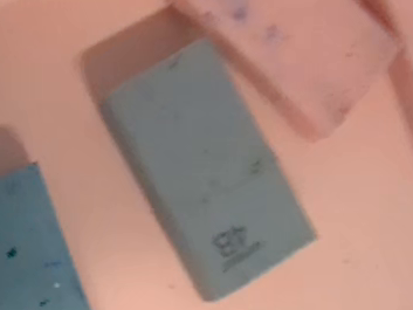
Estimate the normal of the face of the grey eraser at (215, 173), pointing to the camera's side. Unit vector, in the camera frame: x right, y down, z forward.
[0.34, -0.17, -0.92]
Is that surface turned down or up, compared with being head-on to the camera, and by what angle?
9° up.
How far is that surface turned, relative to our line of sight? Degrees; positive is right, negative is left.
21
